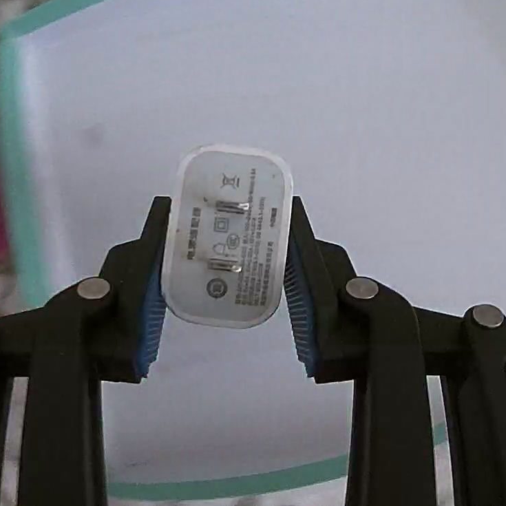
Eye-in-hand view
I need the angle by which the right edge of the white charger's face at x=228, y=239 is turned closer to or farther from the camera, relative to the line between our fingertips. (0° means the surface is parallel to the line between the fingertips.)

0 deg

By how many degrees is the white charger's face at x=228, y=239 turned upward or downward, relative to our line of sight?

4 deg down

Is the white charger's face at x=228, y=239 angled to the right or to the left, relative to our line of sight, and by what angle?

1 deg right

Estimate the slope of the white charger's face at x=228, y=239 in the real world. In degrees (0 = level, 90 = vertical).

12 deg

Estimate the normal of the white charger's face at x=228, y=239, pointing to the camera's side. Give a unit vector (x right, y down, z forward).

x=0.08, y=0.10, z=-0.99

